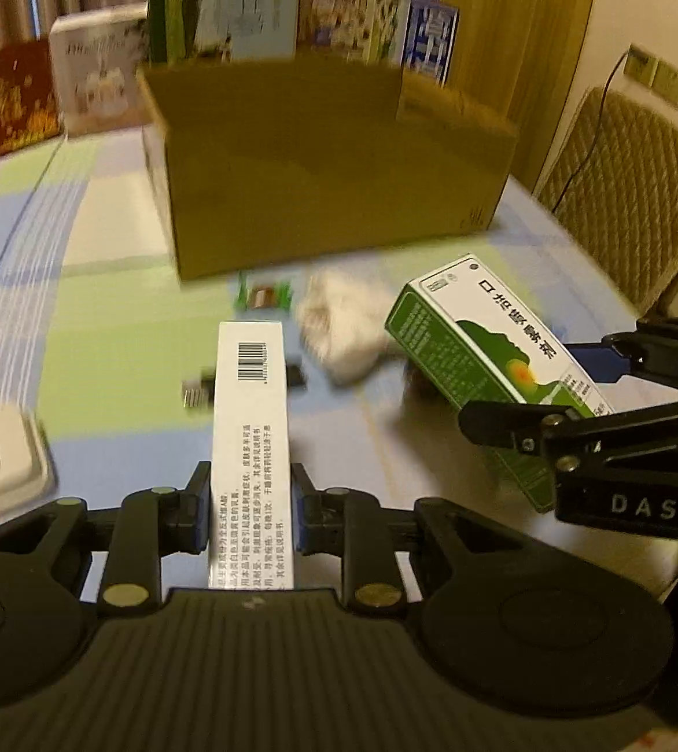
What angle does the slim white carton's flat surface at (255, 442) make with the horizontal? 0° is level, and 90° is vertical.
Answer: 2 deg
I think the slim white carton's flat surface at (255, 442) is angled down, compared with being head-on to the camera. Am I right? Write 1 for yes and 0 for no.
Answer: 0
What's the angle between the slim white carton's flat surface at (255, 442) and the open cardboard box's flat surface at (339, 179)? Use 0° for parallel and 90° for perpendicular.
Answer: 88 deg
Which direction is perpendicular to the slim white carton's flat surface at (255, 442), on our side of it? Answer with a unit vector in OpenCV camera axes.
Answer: x=0.17, y=-0.60, z=-0.78
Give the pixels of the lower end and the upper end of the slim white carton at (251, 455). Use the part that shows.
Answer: (251, 589) and (251, 320)
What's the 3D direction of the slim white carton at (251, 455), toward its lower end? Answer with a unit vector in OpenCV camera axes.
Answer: x=0.12, y=0.80, z=-0.59
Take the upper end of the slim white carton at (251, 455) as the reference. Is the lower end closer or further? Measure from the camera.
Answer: Closer
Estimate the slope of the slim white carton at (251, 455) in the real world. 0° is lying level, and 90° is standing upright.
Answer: 1 deg
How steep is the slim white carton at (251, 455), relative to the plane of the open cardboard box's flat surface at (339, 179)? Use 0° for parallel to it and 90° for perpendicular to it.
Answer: 72 deg
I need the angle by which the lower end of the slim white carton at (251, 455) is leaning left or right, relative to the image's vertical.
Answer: 0 deg
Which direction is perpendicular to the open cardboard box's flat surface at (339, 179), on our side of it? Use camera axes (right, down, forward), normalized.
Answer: x=0.42, y=0.78, z=-0.46
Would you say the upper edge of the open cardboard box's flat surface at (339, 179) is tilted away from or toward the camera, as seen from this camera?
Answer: Toward the camera
